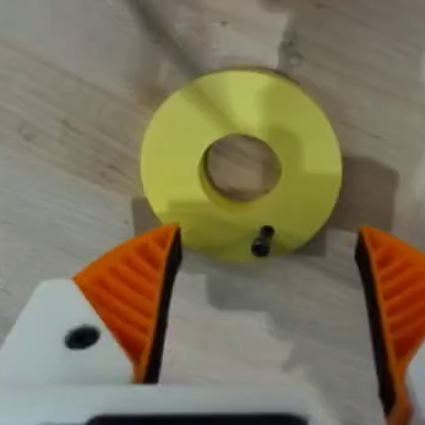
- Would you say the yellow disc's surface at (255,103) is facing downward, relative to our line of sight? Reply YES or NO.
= YES
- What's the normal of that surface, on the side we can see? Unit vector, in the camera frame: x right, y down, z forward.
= (-0.13, 0.41, -0.90)
